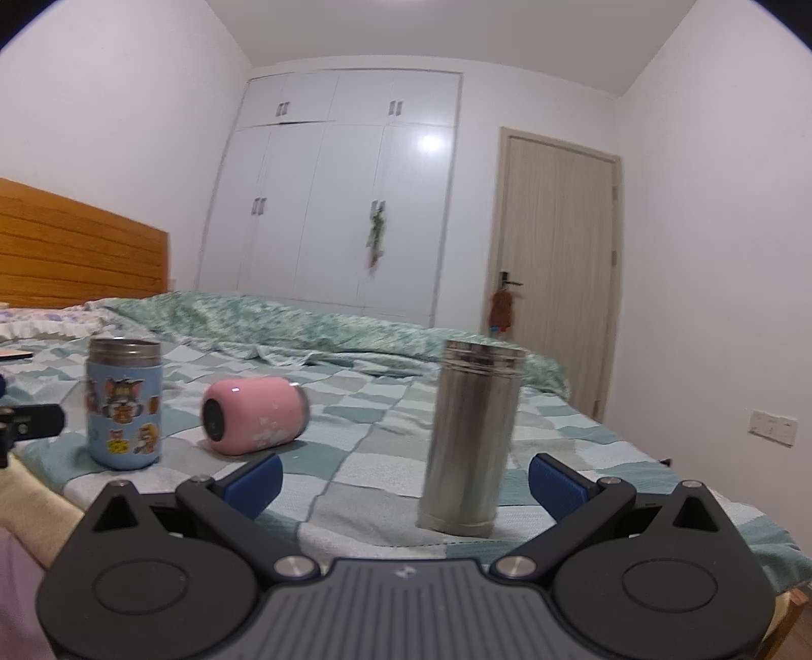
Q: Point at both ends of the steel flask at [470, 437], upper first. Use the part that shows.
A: [482, 338] and [454, 535]
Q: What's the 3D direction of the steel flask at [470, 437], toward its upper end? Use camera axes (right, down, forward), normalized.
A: [0.11, -0.99, 0.05]
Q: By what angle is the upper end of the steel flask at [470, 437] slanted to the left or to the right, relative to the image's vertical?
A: To the right by 8°.
